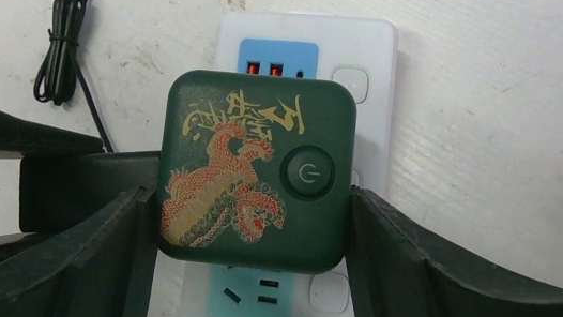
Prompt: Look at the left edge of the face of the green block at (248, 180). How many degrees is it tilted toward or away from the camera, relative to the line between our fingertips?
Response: Away from the camera by 5°.

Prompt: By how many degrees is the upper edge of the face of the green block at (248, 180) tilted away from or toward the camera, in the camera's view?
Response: Away from the camera by 2°.

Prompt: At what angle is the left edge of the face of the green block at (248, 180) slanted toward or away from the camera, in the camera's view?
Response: Away from the camera by 6°.

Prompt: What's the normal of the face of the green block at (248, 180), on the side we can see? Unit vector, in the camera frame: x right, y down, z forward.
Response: [-0.04, -0.08, -1.00]

